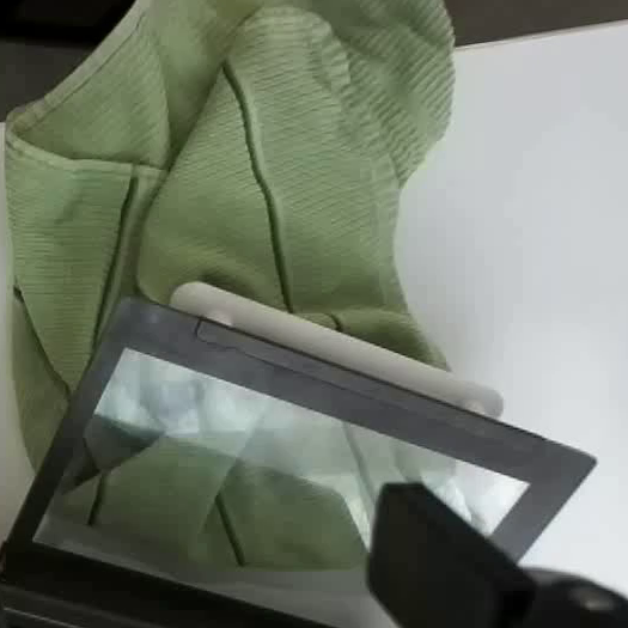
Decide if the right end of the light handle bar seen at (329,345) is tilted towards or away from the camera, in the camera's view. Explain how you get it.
Ends: right (504,408); left (174,289)
Axis, left to right (right, down, forward): [0.80, 0.33, 0.49]
Result: Away from the camera
